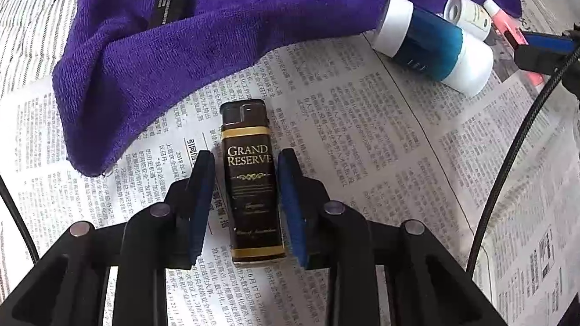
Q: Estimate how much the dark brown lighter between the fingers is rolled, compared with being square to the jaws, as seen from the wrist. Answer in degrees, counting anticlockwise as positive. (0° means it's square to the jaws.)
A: 5
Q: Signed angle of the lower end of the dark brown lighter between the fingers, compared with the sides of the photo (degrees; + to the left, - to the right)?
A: -4
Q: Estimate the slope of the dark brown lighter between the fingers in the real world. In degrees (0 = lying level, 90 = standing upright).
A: 2 degrees.
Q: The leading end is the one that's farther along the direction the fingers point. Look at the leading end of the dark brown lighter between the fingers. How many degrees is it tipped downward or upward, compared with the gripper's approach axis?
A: 47 degrees upward.
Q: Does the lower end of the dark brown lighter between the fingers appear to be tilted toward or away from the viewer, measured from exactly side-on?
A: Toward the viewer.
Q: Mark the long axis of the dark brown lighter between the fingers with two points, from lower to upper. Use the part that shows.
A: (x=258, y=266) and (x=245, y=99)
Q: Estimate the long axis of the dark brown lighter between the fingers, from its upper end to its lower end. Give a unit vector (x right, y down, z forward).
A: [0.12, 0.97, -0.19]
